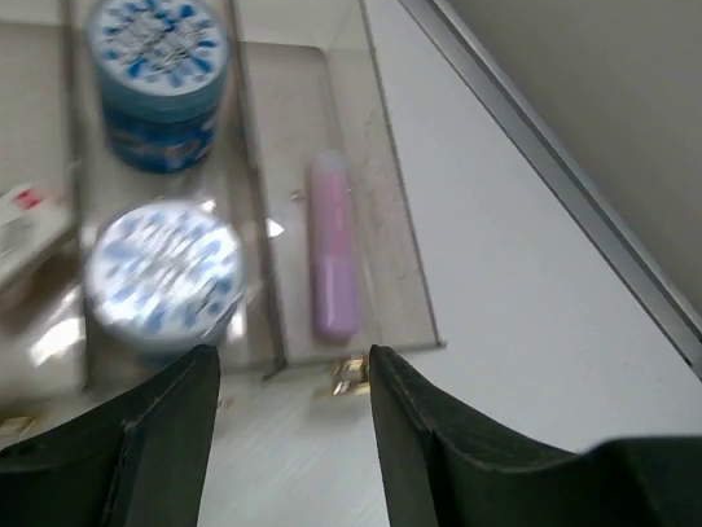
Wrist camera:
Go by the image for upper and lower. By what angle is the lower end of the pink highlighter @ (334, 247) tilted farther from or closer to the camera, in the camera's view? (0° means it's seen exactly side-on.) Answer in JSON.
{"direction": "closer", "degrees": 32}
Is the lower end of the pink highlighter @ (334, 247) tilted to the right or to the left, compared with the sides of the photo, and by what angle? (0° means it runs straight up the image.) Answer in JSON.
{"direction": "right", "degrees": 5}
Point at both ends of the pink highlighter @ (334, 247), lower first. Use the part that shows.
(342, 341) and (325, 150)
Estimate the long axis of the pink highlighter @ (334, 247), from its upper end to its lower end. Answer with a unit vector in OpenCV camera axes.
[0.09, 0.87, -0.49]
